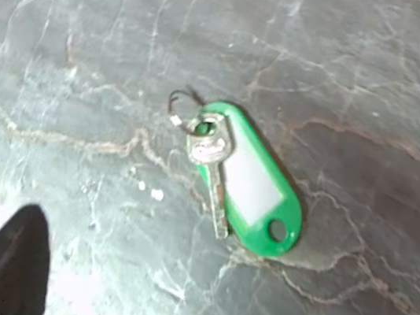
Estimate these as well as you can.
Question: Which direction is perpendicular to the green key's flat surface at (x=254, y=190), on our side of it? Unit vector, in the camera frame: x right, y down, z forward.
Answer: [-0.20, 0.01, -0.98]

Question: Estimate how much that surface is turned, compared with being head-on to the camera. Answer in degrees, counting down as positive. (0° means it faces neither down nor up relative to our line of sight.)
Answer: 3

